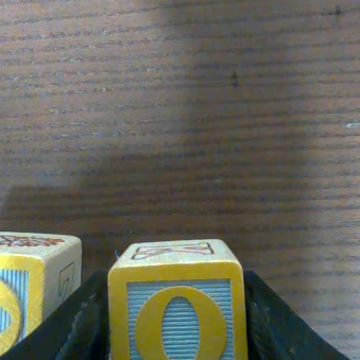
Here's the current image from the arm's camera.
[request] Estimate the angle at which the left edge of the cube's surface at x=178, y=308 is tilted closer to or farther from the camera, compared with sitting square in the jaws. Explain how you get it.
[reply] Normal (right, down, forward): x=0.00, y=0.00, z=-1.00
Line between the fingertips: x=1.00, y=0.01, z=0.03
Result: Farther from the camera by 2 degrees.
